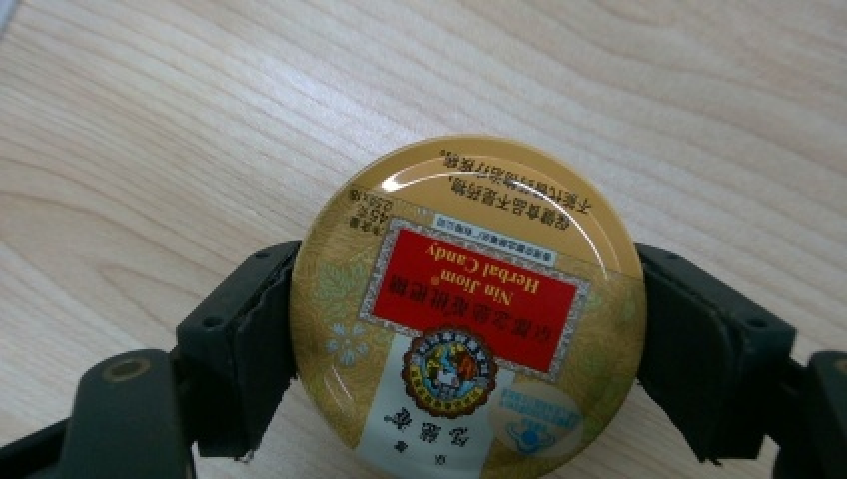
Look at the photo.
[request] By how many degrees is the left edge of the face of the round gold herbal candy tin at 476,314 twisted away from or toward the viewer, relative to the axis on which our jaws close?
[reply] away by 2 deg
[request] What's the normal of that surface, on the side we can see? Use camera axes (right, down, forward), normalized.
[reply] x=-0.03, y=0.04, z=-1.00
